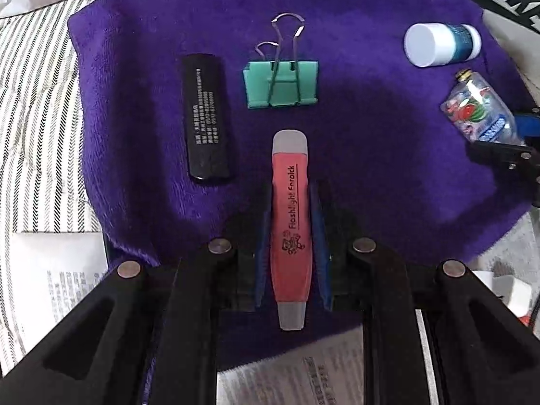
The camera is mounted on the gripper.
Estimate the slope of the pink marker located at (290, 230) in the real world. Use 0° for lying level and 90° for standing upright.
1°.
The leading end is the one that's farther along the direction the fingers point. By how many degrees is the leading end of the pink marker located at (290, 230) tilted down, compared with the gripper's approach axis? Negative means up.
-46
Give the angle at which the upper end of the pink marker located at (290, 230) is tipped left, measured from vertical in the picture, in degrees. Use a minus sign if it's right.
1
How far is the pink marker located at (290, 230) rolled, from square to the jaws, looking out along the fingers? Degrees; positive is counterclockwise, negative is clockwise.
1
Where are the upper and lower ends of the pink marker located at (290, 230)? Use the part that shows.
(289, 130) and (291, 330)
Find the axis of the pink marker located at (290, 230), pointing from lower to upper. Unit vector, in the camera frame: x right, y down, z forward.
x=0.01, y=-0.98, z=0.20
